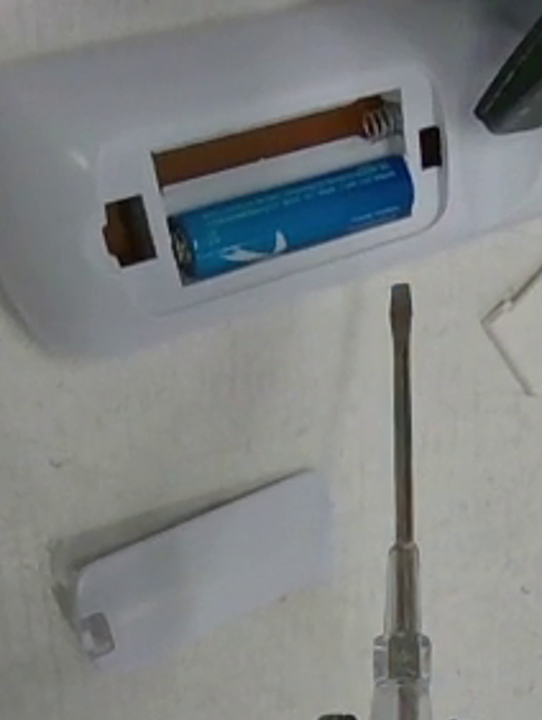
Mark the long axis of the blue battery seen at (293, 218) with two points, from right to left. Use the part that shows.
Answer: (413, 183) and (173, 253)
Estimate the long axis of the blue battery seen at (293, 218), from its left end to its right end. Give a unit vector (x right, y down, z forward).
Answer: x=0.88, y=-0.32, z=0.35
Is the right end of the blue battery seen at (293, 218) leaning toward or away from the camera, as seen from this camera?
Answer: away from the camera
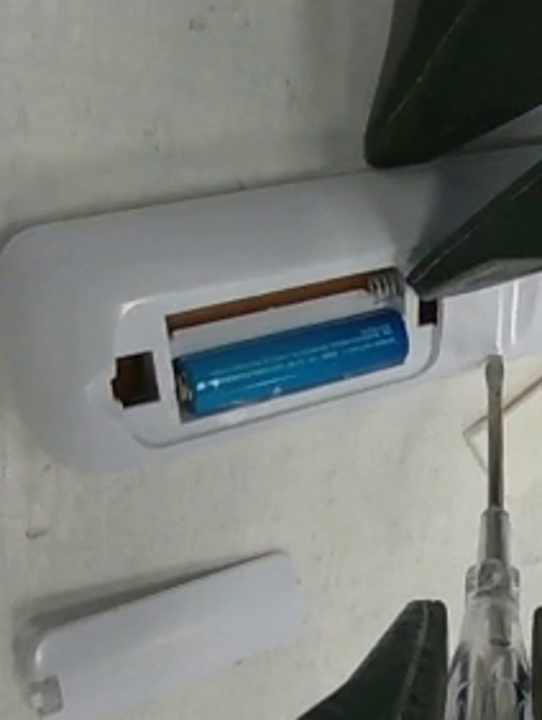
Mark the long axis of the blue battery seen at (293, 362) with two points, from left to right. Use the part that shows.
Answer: (175, 391) and (408, 334)
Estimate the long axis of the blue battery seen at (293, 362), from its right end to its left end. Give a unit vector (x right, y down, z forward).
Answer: x=-0.93, y=0.24, z=-0.29
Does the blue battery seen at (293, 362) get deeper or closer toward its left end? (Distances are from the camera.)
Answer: closer
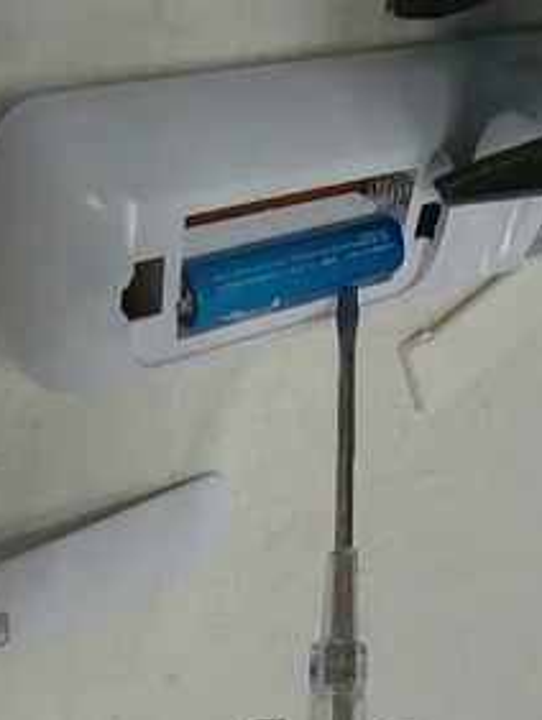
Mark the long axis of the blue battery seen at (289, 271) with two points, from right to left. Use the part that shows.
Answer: (405, 245) and (173, 298)
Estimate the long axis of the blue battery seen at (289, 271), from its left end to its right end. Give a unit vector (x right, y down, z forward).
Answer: x=0.81, y=-0.23, z=0.53
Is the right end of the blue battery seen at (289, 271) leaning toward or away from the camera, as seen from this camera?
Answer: away from the camera
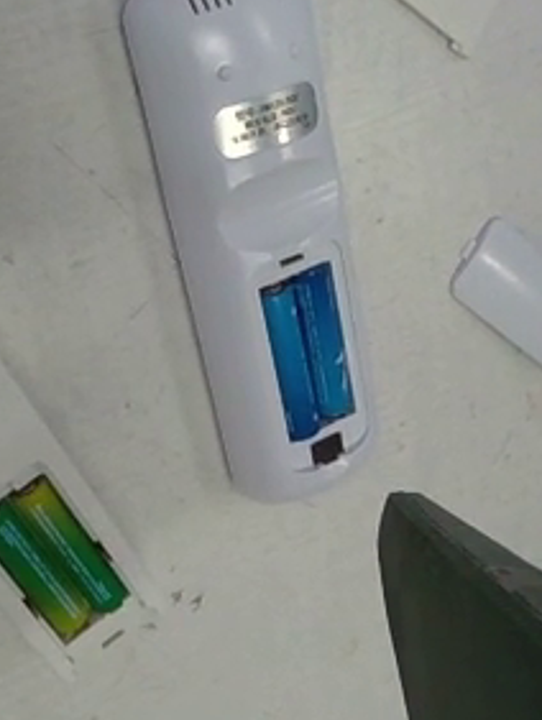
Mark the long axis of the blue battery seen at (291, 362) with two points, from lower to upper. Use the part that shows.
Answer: (306, 439) and (275, 285)
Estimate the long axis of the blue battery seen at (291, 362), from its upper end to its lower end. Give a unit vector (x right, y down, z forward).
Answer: x=0.19, y=0.89, z=0.41
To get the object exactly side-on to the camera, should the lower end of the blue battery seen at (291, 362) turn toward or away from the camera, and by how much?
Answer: turn it toward the camera by 25 degrees
